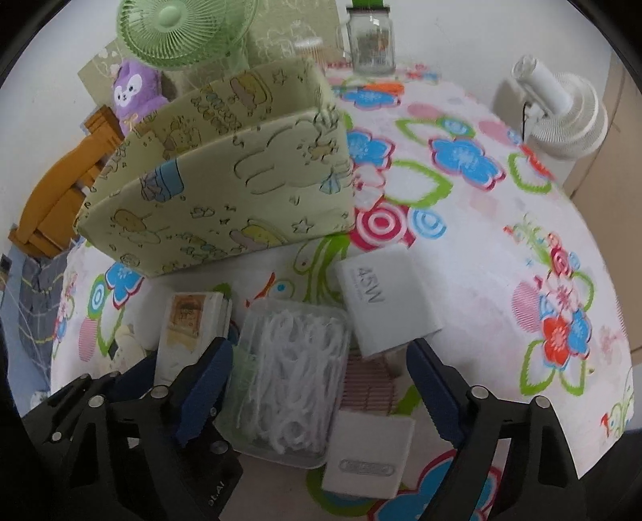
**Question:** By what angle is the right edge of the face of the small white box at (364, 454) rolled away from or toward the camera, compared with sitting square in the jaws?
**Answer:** toward the camera by 12°

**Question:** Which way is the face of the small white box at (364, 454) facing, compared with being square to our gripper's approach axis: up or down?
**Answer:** up

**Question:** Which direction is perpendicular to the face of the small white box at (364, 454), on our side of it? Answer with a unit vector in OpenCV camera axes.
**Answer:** x=-0.20, y=-0.49, z=-0.85

